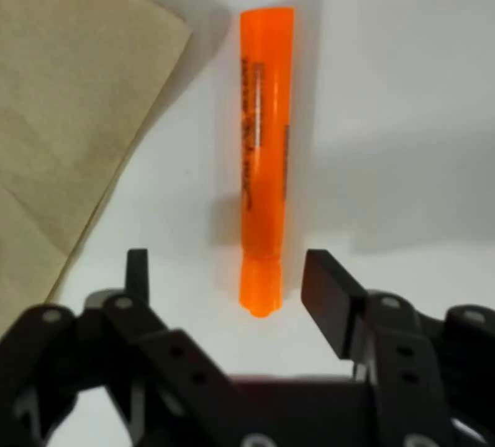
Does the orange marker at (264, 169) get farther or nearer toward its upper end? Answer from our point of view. nearer
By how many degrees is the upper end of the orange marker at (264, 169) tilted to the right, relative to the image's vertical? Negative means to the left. 2
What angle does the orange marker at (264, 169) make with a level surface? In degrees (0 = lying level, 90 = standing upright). 2 degrees
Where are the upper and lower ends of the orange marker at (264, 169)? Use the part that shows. (269, 8) and (260, 317)
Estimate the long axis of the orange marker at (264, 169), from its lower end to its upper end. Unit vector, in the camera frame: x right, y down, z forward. x=0.02, y=-0.93, z=-0.37
